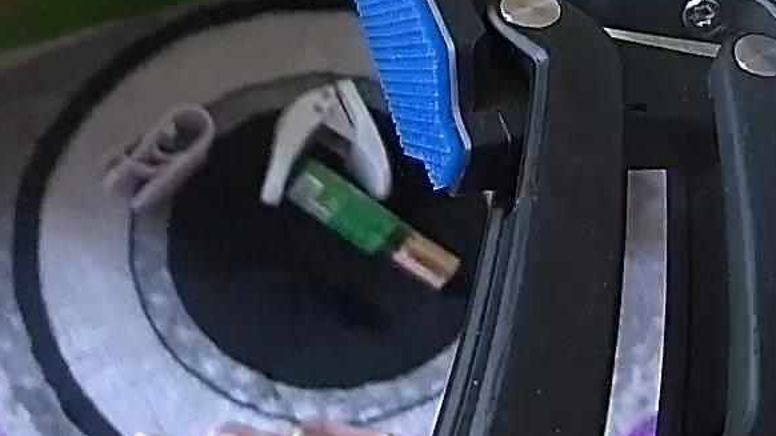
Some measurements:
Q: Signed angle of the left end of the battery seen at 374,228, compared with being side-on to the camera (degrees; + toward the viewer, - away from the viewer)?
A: 4
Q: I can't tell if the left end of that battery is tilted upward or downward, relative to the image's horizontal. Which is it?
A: up
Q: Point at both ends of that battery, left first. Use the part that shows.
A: 295,173 and 454,280
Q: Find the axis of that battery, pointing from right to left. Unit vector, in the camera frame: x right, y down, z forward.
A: x=-0.80, y=-0.60, z=-0.07
